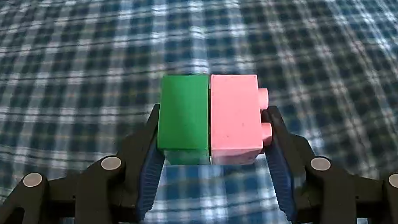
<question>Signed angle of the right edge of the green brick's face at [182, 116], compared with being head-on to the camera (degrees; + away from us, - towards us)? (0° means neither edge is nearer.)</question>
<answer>-6</answer>
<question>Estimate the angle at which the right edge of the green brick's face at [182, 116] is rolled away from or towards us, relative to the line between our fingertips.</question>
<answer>0°.</answer>
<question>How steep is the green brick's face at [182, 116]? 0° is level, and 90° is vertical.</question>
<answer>5°.</answer>
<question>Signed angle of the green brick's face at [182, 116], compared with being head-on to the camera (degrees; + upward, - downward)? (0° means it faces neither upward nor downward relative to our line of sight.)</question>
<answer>22</answer>
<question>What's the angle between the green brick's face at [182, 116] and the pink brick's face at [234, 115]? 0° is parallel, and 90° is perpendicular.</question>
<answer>2°.</answer>
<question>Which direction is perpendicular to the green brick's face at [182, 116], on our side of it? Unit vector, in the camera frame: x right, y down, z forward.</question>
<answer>[-0.04, -0.38, -0.92]</answer>
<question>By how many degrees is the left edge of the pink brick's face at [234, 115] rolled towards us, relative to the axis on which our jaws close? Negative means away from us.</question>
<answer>1</answer>
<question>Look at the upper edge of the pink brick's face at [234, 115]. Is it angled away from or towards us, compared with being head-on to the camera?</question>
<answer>Away from us.</answer>
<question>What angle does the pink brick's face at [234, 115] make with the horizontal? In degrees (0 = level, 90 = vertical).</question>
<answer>7°.</answer>
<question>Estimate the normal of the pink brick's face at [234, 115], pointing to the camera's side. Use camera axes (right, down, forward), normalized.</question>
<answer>[-0.01, -0.36, -0.93]</answer>
